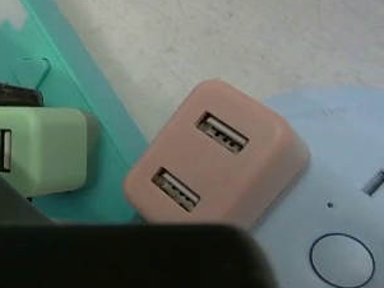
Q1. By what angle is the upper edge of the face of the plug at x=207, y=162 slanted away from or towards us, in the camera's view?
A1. 8 degrees away from us

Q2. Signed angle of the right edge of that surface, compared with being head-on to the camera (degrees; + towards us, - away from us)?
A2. 13

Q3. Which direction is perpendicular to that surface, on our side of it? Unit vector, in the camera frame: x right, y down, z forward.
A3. (-0.25, -0.16, -0.96)

